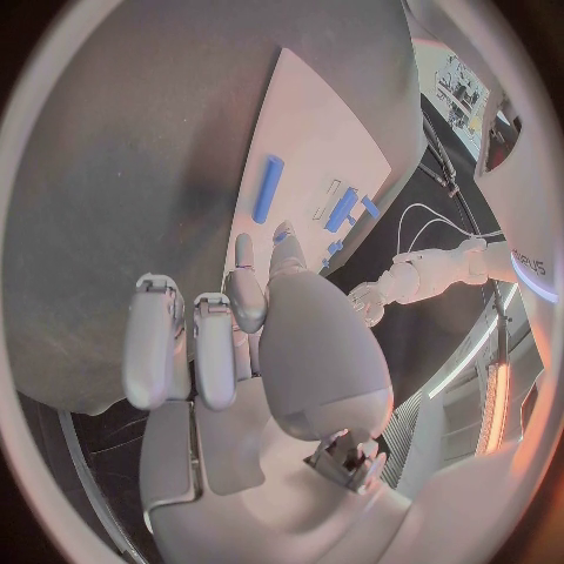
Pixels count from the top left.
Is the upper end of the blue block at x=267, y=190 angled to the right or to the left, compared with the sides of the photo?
right
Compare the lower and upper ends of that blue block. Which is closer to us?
upper
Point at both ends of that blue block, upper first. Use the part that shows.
x=278, y=157 and x=257, y=223
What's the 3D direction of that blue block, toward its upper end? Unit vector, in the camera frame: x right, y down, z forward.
[0.39, -0.59, -0.70]
